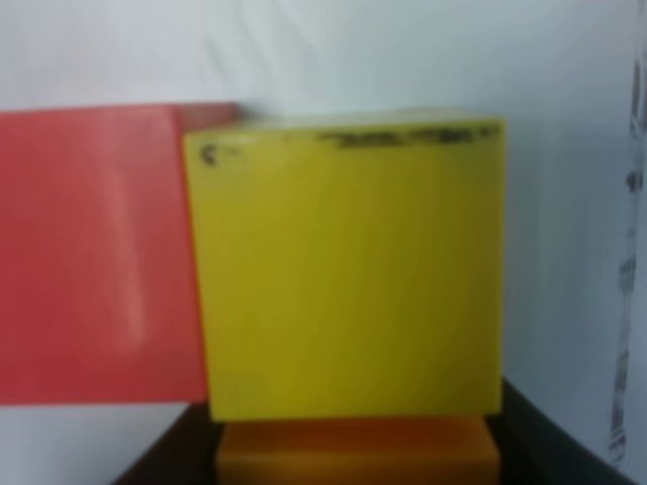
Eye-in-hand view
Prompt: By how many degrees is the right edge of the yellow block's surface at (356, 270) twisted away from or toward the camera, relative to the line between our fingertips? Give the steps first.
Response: Normal (right, down, forward): [-0.01, 0.25, -0.97]
Line between the fingertips: [1.00, 0.01, 0.03]
Result: 2 deg toward the camera.

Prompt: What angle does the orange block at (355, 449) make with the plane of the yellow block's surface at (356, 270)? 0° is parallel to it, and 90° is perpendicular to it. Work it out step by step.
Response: Ends: right (497, 446); left (216, 452)
Axis, left to right (right, down, forward): [1.00, -0.03, -0.02]
Other normal: [-0.01, 0.25, -0.97]
Result: 0 deg.

